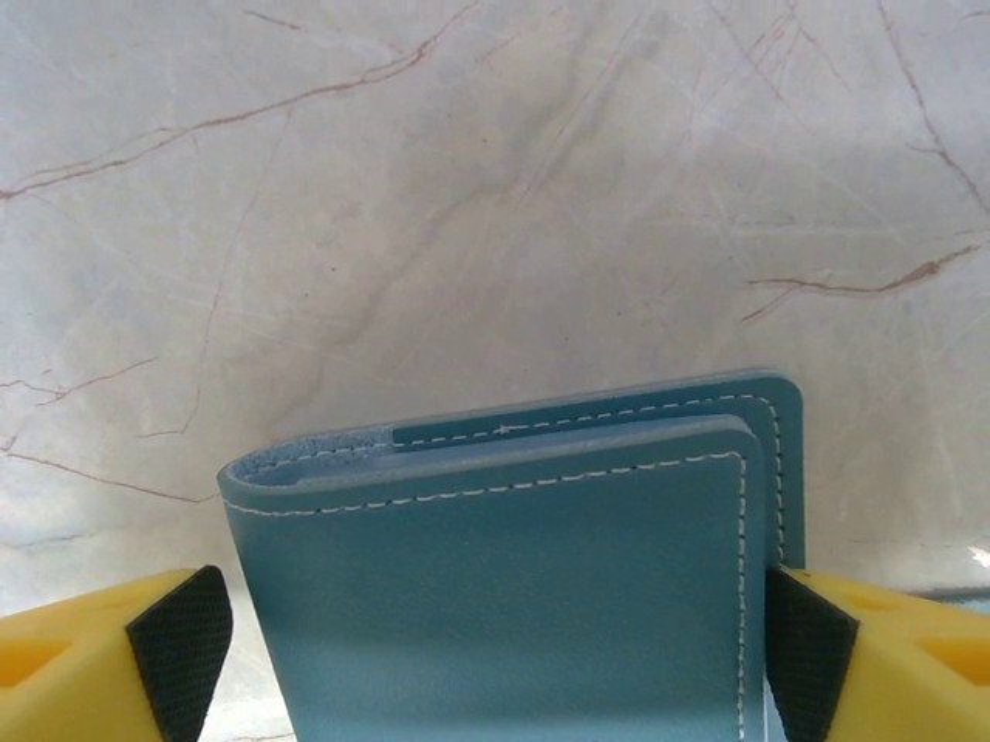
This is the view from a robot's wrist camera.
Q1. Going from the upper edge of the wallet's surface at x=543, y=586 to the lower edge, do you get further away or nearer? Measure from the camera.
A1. Further away

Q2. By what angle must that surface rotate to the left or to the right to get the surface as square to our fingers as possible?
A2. 0°

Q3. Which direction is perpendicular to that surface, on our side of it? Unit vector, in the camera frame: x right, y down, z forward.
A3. [0.01, 0.28, -0.96]

